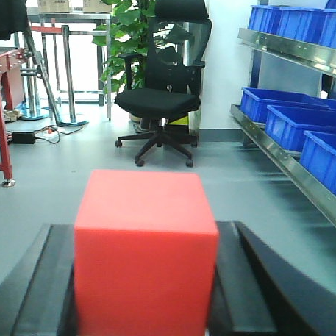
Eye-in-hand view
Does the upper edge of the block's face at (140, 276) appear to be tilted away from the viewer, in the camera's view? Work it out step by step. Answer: Normal (right, down, forward): x=0.08, y=0.36, z=-0.93
Result: No.
